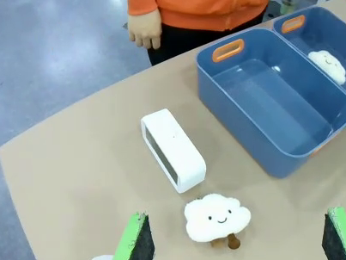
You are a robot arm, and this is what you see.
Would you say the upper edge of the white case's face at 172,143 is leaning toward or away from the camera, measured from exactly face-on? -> away from the camera
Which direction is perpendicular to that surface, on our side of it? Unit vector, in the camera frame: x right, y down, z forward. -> x=-0.01, y=-0.56, z=-0.83
